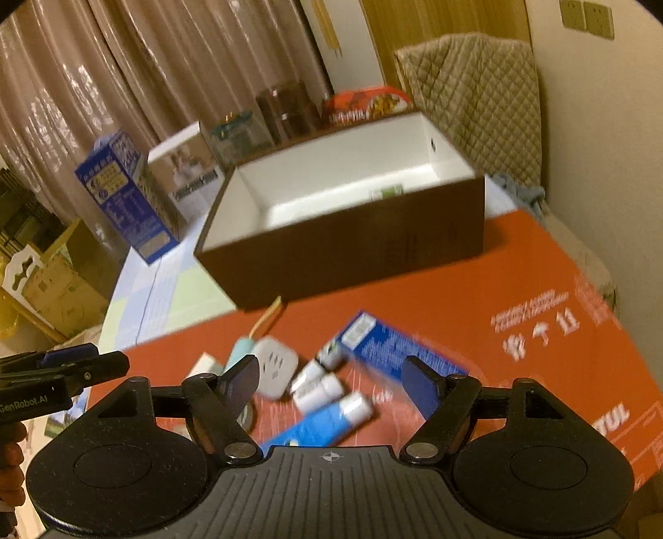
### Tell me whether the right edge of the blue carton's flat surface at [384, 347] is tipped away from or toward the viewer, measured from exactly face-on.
Toward the viewer

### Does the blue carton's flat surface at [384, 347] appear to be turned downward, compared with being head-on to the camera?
Nope

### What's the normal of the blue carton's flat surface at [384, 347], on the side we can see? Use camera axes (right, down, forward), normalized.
(-0.32, -0.66, -0.67)

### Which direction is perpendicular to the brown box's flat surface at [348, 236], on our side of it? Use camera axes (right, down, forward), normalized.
(0.04, 0.73, -0.69)

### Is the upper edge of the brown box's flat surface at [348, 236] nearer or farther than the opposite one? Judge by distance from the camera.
Nearer

